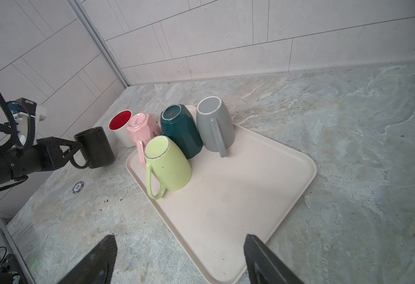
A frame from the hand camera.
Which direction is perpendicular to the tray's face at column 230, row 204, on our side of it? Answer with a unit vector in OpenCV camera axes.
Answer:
(-0.24, -0.64, -0.73)
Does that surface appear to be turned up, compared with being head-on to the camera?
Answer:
Yes
